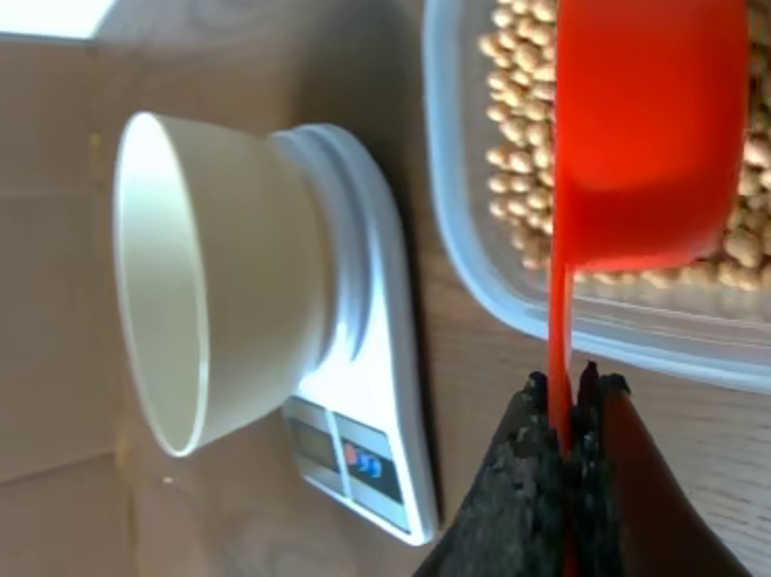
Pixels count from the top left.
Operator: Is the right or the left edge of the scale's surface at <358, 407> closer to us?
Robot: right
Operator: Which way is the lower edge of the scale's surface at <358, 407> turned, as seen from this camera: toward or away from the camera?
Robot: away
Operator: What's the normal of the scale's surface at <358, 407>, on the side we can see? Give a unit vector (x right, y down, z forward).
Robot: (-0.85, 0.24, -0.46)
